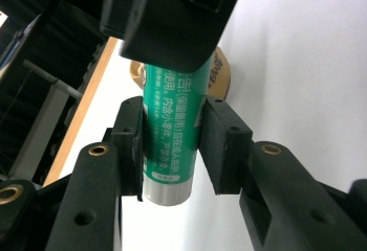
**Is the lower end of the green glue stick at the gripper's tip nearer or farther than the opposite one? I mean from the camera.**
Farther

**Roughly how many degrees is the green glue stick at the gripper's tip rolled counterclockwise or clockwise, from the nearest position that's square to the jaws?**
CW by 3°

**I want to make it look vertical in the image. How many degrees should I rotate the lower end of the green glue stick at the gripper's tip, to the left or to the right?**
Turn it right by 6°

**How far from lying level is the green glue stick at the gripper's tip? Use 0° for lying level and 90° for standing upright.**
39°

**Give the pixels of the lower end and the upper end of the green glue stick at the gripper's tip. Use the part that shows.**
(164, 205) and (179, 58)

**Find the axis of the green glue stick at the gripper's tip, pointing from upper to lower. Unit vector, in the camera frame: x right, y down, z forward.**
x=-0.11, y=0.91, z=0.41

